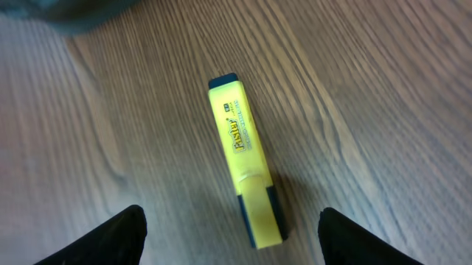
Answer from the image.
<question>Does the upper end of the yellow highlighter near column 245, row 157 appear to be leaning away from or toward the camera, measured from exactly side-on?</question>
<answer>away</answer>
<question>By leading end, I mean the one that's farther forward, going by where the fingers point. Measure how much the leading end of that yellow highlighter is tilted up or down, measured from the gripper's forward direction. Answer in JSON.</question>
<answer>{"direction": "up", "degrees": 49}</answer>
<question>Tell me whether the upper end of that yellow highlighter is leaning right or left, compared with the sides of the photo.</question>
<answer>left</answer>
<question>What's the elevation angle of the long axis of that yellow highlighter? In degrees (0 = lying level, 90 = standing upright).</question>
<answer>2°</answer>
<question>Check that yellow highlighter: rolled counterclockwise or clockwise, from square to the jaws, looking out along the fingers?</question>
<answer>counterclockwise</answer>
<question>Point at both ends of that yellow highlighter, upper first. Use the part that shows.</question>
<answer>column 221, row 76 and column 271, row 245</answer>
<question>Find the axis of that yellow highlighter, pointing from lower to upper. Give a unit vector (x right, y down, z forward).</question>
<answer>[-0.27, -0.92, 0.27]</answer>
